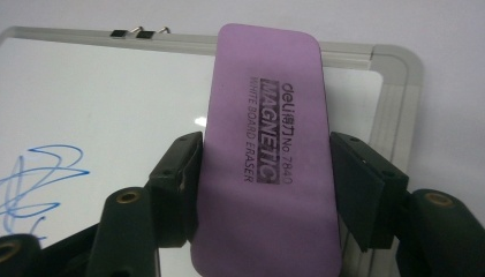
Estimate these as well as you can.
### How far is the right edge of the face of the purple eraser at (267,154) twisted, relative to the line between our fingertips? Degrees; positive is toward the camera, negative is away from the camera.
-3

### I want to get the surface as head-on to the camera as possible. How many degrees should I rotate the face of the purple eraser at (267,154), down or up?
turn it down by 15°

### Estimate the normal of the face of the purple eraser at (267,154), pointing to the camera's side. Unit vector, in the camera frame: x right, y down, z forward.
[0.06, -0.31, -0.95]

